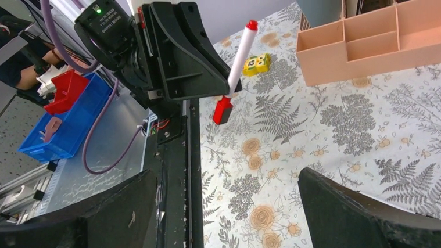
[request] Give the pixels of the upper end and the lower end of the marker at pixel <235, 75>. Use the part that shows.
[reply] <253, 20> and <218, 124>
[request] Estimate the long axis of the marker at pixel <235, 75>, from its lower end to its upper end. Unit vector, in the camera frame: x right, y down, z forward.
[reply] x=0.26, y=-0.73, z=-0.63
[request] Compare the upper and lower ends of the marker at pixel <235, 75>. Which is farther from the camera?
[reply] the lower end
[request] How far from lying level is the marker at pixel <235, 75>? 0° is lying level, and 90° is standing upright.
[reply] 48 degrees
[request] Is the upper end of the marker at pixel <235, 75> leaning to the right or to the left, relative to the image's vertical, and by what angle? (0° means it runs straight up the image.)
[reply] 19 degrees to the right
